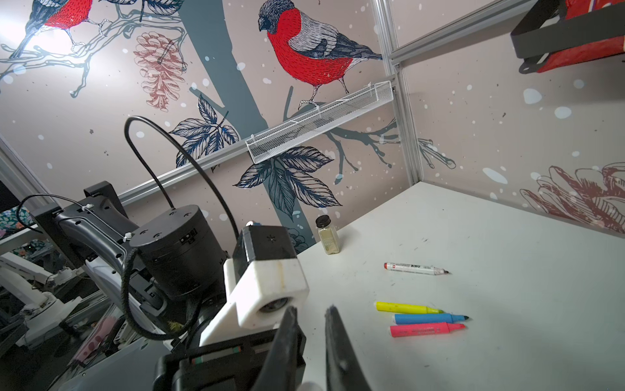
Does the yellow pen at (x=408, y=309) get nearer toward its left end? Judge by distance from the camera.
no
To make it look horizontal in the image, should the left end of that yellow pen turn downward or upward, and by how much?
turn it downward by 5°
